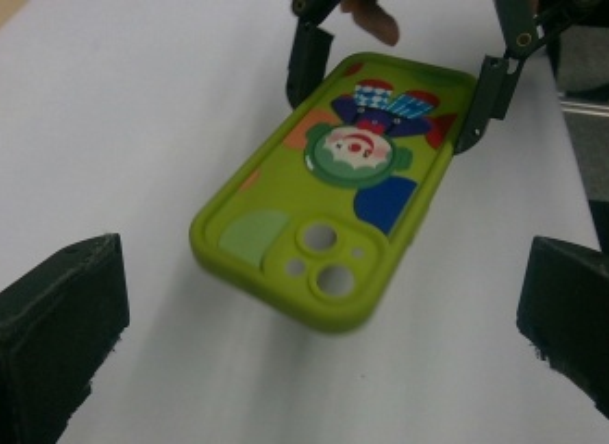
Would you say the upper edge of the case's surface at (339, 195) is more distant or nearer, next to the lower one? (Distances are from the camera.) more distant
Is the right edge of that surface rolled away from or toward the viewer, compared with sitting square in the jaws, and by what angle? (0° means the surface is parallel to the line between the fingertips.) toward the viewer by 5°
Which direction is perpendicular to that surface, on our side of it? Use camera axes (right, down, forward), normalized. [-0.05, -0.62, -0.79]
